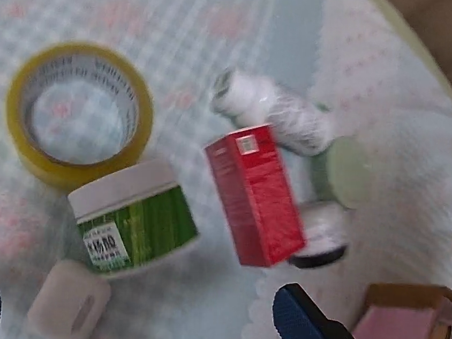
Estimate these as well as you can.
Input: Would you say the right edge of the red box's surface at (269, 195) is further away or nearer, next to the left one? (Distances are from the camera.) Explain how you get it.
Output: Normal (right, down, forward): x=0.47, y=-0.19, z=-0.86
Result: Further away.
